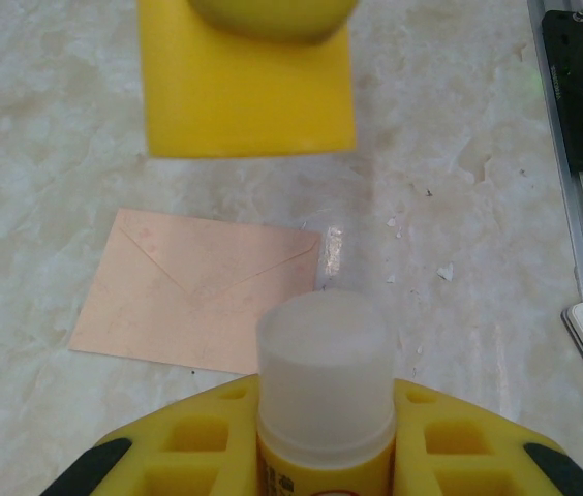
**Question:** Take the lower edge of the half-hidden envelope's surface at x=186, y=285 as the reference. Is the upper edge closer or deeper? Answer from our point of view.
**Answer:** deeper

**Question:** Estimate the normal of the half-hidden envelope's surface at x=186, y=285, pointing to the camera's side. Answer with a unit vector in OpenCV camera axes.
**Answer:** (-0.05, -0.42, -0.91)

